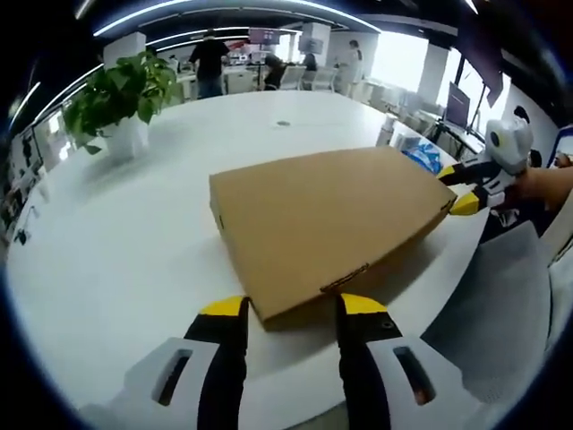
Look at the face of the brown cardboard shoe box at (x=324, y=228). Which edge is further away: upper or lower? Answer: upper
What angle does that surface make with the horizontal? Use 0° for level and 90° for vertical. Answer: 1 degree
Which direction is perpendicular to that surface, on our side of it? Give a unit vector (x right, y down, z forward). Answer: (0.06, -0.67, -0.74)
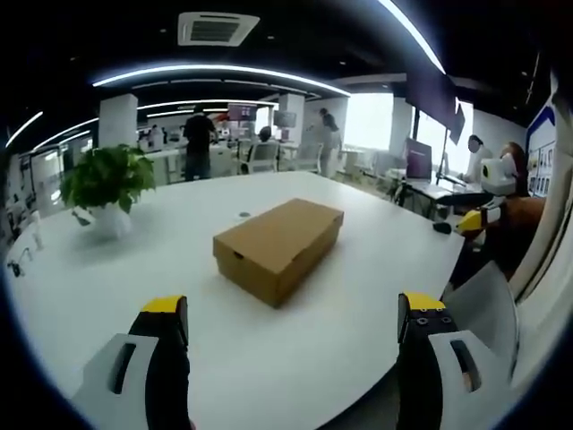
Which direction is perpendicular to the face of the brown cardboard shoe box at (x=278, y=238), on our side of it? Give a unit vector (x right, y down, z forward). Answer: (0.06, -0.91, -0.42)
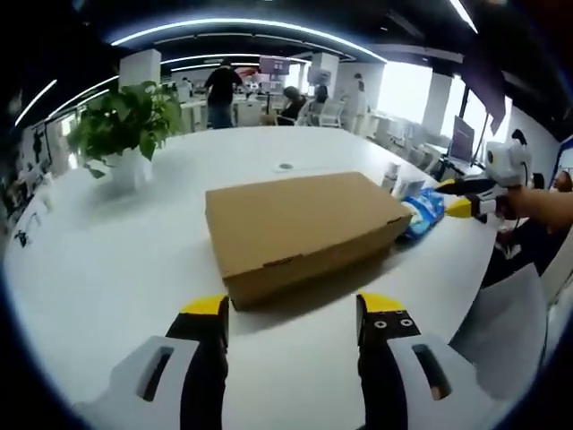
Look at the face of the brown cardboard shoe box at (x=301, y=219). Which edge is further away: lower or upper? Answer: upper
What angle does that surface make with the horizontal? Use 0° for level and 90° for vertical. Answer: 1 degree
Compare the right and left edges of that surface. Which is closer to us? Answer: left
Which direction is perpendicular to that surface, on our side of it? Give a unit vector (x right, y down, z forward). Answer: (0.08, -0.78, -0.62)
